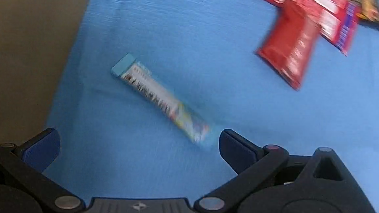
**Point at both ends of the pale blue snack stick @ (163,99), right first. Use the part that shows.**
(208,139) and (119,59)

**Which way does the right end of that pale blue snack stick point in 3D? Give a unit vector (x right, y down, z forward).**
(0.75, 0.66, -0.01)

